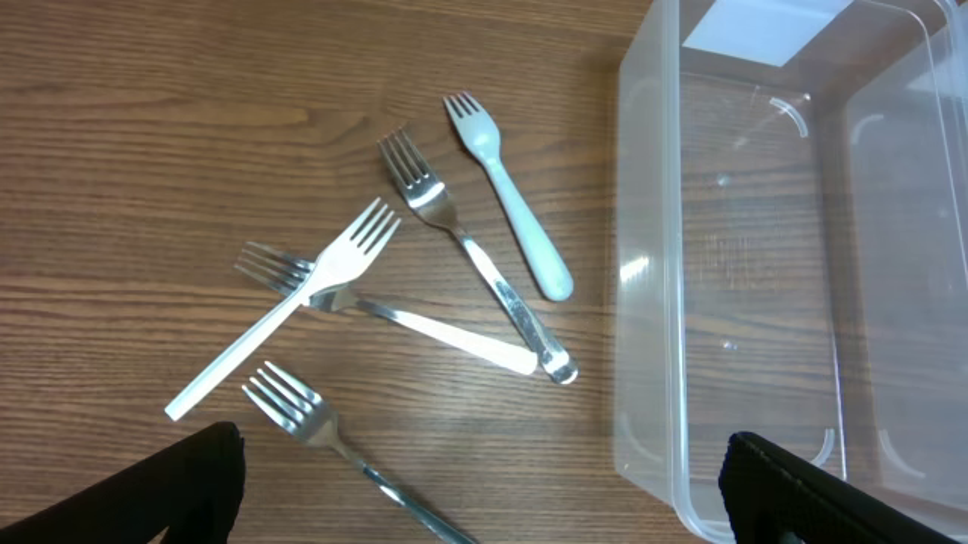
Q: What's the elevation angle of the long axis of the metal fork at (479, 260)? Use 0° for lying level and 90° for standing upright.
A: 2 deg.
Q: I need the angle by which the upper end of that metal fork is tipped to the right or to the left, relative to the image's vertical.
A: 38 deg left.
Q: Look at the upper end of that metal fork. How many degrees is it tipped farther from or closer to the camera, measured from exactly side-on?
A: 6 deg farther.
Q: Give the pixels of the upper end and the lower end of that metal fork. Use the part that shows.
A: (383, 138) and (574, 380)
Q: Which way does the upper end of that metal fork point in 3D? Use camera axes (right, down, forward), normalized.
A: x=-0.62, y=-0.78, z=0.07
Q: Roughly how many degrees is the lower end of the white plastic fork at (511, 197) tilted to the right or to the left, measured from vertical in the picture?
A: 27 deg right.
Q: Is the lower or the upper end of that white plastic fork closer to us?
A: Lower.
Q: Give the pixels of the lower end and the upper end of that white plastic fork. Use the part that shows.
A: (563, 299) and (456, 91)
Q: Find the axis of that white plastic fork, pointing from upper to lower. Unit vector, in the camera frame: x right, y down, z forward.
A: x=0.44, y=0.89, z=-0.13
